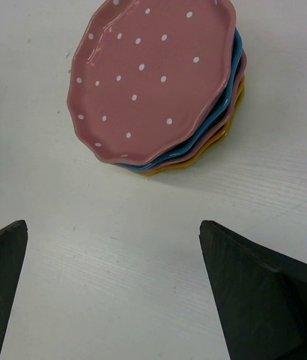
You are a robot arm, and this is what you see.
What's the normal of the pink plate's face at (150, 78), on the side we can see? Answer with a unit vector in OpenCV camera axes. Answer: [-0.52, -0.09, -0.85]
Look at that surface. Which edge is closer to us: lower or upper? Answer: Lower
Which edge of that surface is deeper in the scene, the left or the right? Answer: Left
